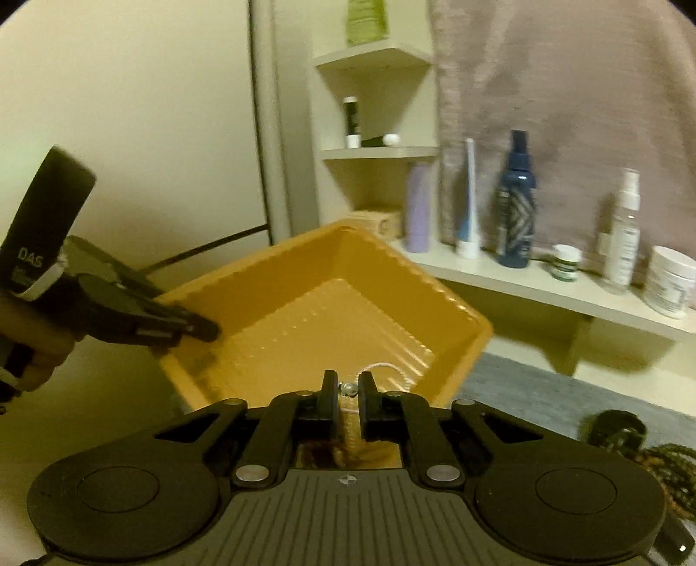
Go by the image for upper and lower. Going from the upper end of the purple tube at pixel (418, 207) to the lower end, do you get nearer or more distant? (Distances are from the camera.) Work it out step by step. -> Ends: lower (416, 252); upper (419, 162)
Axis, upper to lower (right, down, forward): (0.02, 0.92, 0.39)
Result: more distant
